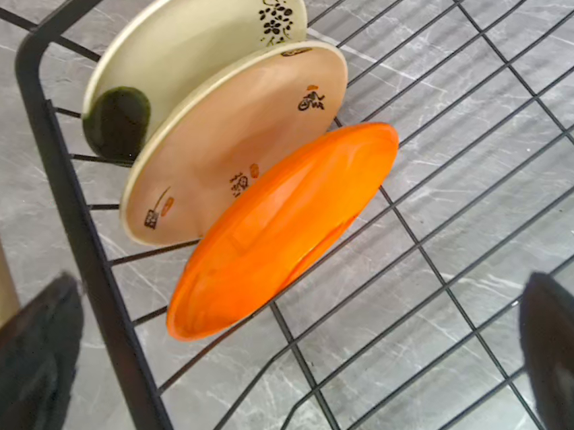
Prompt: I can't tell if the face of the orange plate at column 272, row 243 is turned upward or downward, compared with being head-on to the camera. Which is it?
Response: down

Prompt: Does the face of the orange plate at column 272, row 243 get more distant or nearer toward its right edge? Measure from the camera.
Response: more distant

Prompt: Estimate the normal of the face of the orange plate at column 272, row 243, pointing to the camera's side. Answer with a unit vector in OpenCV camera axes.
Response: [0.56, 0.68, -0.47]

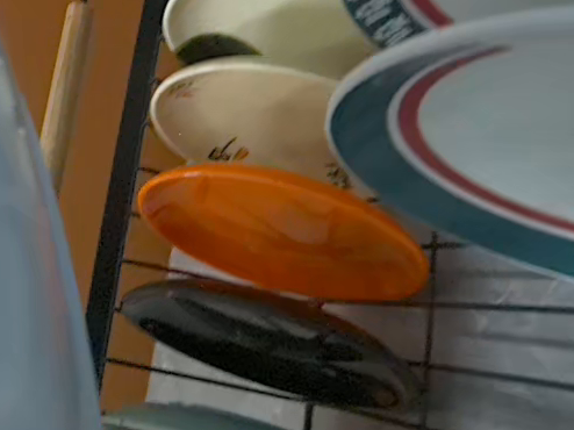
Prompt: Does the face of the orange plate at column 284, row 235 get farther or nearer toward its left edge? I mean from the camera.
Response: farther

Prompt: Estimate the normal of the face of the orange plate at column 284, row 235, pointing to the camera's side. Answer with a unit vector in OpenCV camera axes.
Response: [-0.26, 0.84, -0.47]

